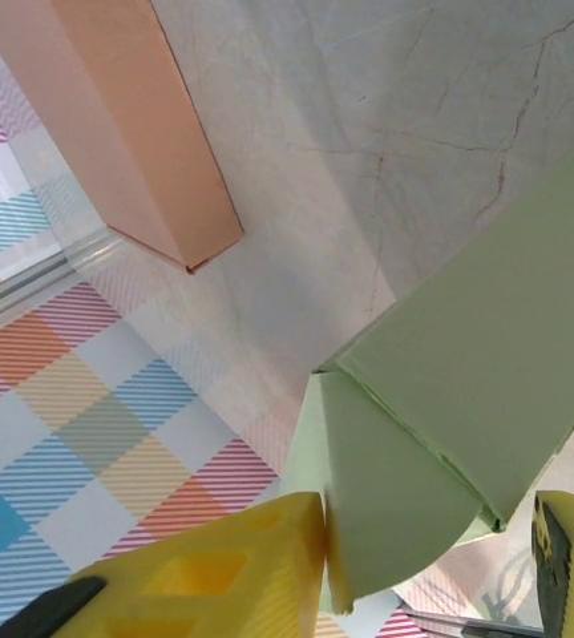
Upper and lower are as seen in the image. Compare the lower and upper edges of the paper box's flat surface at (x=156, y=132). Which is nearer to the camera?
Upper
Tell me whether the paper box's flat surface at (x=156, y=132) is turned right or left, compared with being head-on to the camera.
Right
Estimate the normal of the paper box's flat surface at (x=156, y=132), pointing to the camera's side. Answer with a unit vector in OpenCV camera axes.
x=0.61, y=0.37, z=-0.70
